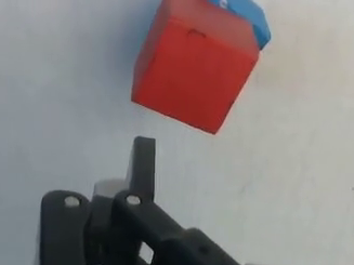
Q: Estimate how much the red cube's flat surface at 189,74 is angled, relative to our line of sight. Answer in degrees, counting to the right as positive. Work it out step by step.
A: Normal (right, down, forward): (0.02, 0.49, -0.87)
Result: 2
